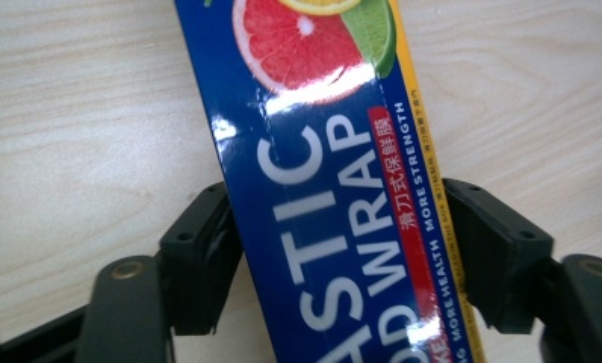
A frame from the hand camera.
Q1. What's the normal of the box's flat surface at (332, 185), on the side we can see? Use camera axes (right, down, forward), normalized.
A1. x=0.13, y=-0.02, z=-0.99

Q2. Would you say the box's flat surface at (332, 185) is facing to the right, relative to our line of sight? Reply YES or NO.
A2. YES

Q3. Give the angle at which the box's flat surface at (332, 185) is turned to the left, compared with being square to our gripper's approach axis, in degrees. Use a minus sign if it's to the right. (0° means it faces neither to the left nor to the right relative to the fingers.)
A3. -10

